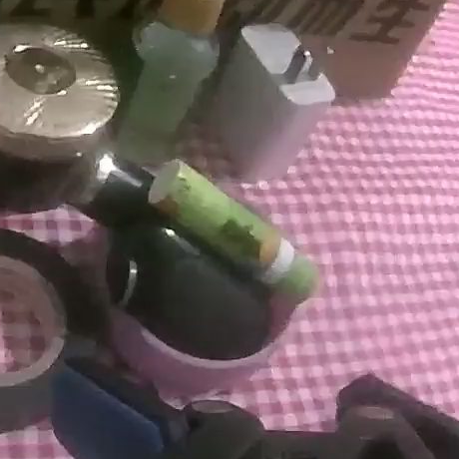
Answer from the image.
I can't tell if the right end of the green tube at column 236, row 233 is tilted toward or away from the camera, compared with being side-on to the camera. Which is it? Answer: Away from the camera
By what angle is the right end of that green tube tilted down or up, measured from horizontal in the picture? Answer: Down by 35 degrees
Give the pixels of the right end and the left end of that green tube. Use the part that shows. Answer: column 315, row 291 and column 154, row 177
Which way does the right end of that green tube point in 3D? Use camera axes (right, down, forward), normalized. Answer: (0.74, 0.49, 0.46)
